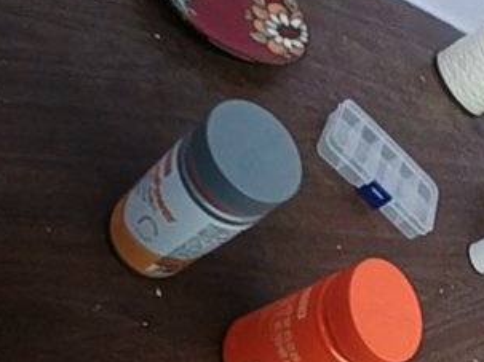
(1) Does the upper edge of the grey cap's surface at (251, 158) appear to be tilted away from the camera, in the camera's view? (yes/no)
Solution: yes
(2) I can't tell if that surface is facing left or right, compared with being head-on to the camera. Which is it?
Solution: right
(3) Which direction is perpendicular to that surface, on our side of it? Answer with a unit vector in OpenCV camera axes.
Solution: (0.57, -0.43, -0.70)
